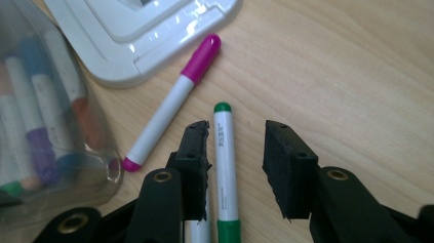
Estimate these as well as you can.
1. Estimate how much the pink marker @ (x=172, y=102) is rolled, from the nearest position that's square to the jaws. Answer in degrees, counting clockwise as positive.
34
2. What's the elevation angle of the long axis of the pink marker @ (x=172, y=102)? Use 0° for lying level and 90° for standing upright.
2 degrees
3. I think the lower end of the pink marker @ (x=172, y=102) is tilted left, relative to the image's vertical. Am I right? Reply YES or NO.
YES
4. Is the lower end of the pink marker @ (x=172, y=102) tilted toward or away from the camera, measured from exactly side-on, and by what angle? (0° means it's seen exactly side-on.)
Toward by 5 degrees
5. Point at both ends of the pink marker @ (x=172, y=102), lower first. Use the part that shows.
(x=127, y=170) and (x=217, y=35)
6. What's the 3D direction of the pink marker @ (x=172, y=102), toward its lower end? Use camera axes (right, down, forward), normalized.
x=-0.53, y=0.84, z=-0.11
